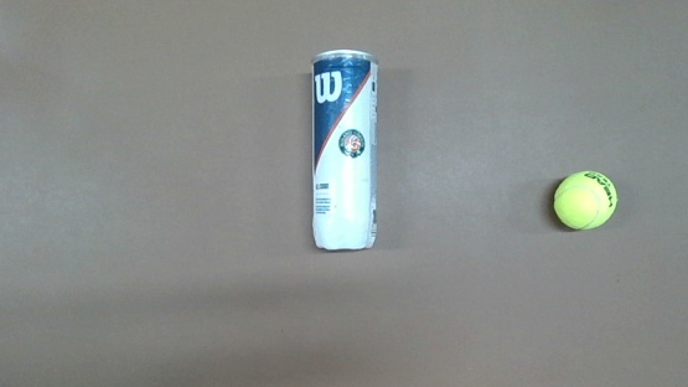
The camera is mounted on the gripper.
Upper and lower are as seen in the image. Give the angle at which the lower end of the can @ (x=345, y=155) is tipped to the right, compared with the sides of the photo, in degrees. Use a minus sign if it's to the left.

0

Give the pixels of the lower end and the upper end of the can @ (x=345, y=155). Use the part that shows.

(x=344, y=250) and (x=345, y=50)

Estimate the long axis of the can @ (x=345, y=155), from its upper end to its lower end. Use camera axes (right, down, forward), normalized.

x=-0.01, y=1.00, z=-0.02

